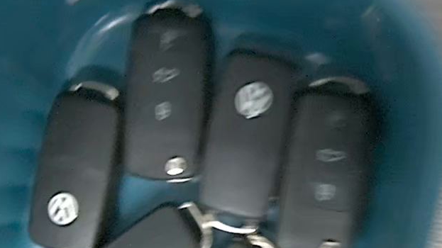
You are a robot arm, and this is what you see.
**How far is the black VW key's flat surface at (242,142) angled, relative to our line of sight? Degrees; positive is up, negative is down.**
2

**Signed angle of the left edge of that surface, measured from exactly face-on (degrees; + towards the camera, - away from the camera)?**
-12

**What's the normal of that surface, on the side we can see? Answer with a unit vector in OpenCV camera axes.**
(-0.26, -0.07, -0.96)

